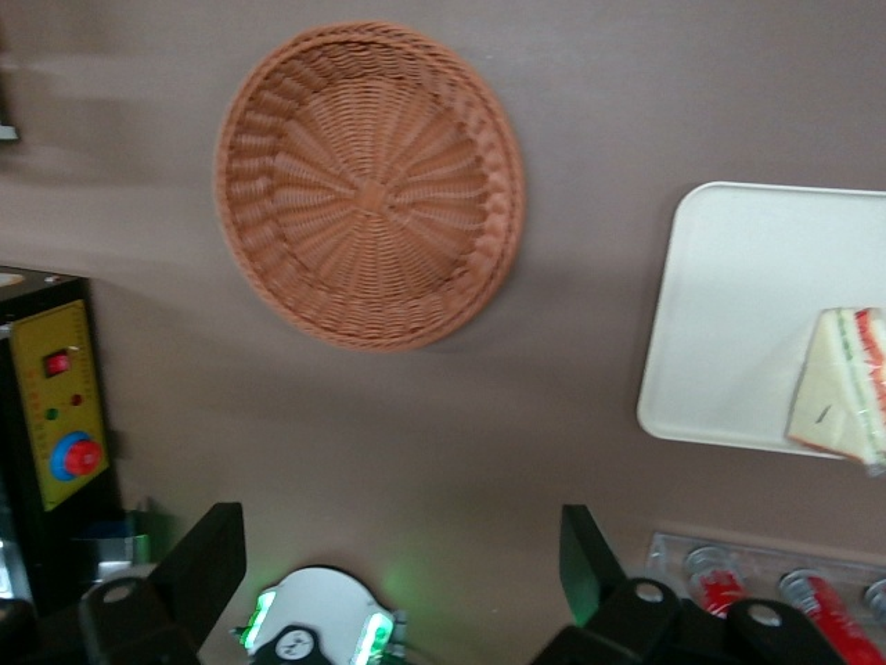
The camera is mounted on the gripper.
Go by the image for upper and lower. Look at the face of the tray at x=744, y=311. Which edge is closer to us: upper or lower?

Upper

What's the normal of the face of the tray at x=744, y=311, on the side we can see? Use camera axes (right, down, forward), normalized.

x=-0.16, y=0.33, z=-0.93

